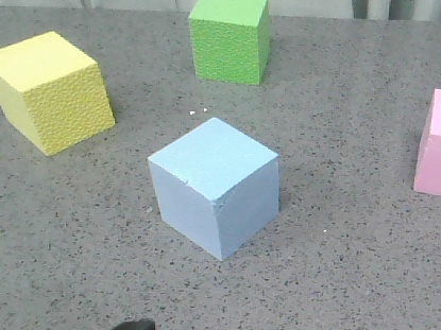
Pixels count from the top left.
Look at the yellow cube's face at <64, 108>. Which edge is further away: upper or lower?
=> the lower edge
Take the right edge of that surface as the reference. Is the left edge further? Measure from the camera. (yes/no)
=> no
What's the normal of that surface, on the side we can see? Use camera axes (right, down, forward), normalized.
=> x=0.64, y=0.48, z=-0.60
